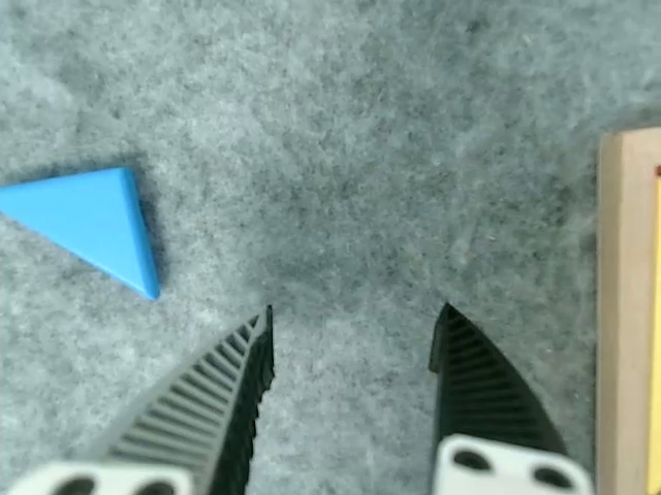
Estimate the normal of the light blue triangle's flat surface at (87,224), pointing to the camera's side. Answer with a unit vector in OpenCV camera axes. x=0.05, y=0.19, z=-0.98
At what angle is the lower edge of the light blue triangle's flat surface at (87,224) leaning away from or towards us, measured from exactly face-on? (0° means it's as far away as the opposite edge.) 9 deg away
